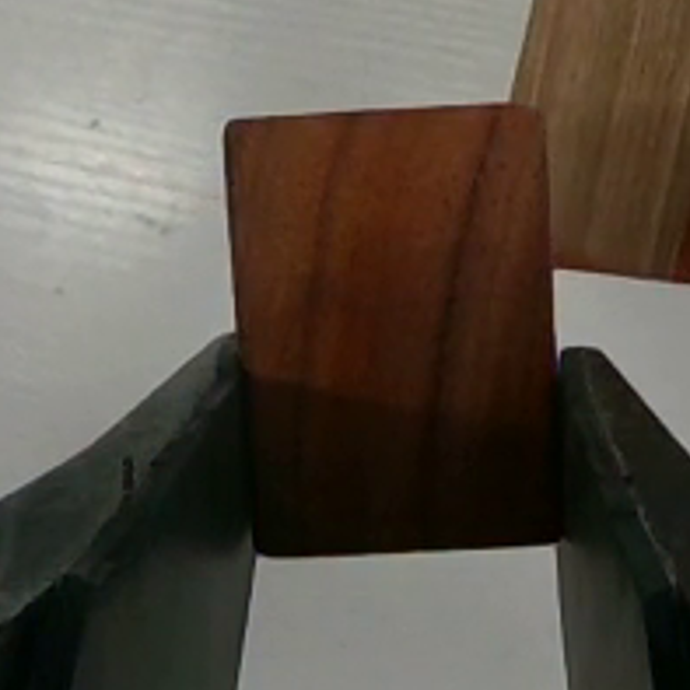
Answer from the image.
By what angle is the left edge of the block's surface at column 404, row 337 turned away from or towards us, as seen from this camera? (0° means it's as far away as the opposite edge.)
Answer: 4 degrees away
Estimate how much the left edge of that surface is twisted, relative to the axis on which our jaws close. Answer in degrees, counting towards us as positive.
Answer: -1
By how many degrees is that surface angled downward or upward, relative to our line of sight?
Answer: 16 degrees down
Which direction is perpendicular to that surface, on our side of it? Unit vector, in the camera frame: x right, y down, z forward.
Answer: x=-0.11, y=0.27, z=-0.96
